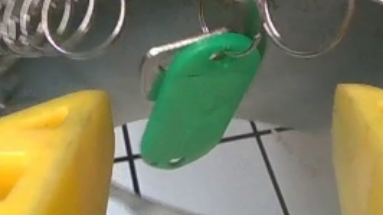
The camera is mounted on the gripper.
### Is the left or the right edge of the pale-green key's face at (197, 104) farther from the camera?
The right edge

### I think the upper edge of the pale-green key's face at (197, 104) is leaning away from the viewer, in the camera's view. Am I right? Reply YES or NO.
NO

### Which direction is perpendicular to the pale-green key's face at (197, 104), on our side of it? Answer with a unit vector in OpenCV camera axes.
(0.14, 0.83, -0.54)

